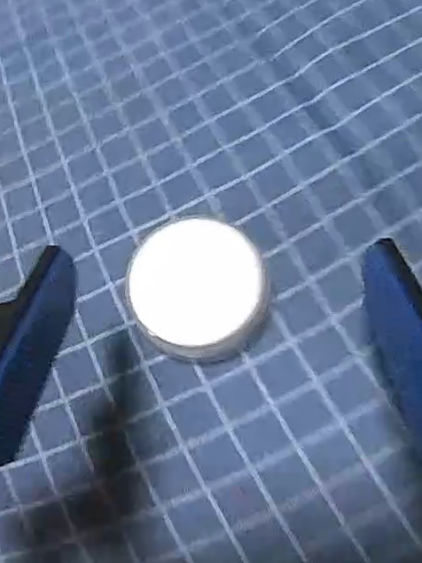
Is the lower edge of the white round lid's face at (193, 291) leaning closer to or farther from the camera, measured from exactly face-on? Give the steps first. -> Normal (right, down, forward): (-0.20, -0.27, -0.94)
Result: Closer to the camera
